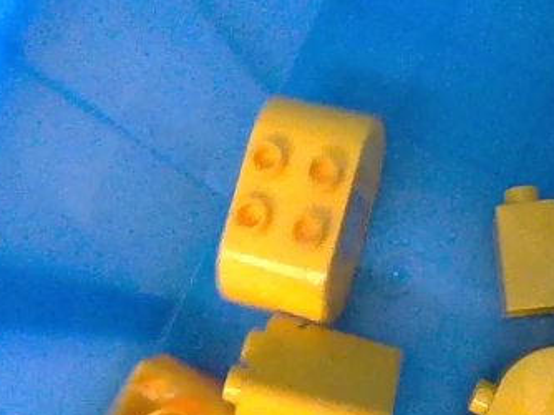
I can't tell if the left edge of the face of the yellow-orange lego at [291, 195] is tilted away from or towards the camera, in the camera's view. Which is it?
Away from the camera.
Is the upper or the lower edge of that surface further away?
The upper edge.
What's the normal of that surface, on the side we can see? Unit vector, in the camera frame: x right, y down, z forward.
x=-0.23, y=-0.27, z=-0.93
